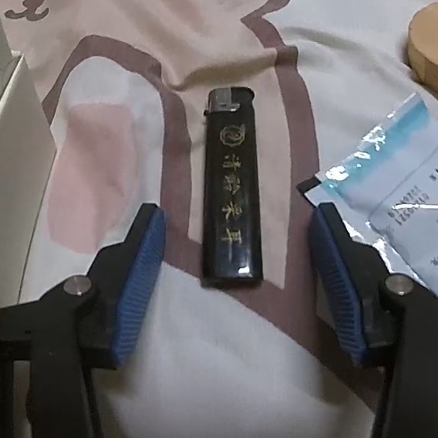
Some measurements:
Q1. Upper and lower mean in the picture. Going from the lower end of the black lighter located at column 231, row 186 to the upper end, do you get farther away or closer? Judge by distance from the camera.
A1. Farther away

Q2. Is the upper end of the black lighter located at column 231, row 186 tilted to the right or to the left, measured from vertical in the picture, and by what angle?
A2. 0 degrees

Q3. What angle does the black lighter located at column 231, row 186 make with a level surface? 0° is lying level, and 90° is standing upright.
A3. 2 degrees

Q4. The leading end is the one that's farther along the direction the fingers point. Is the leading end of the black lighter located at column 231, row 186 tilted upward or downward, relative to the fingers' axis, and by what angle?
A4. 37 degrees up

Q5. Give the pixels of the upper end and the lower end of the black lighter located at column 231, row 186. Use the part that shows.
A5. column 231, row 87 and column 231, row 286

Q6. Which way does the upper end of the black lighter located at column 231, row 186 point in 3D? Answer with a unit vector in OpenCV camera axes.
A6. x=0.02, y=-0.93, z=0.38

